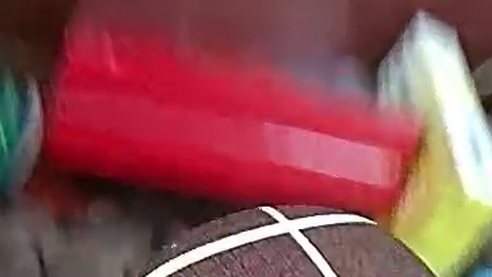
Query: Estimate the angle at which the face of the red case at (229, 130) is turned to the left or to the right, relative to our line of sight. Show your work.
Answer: Normal (right, down, forward): x=0.15, y=0.19, z=-0.97
Result: right by 8 deg
